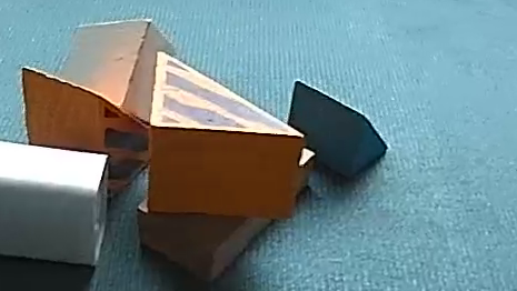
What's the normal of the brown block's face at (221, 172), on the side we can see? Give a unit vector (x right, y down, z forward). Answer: (0.02, 0.52, -0.86)
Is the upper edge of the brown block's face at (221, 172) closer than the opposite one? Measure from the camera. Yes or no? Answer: yes
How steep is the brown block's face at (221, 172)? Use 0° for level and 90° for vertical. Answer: 84°
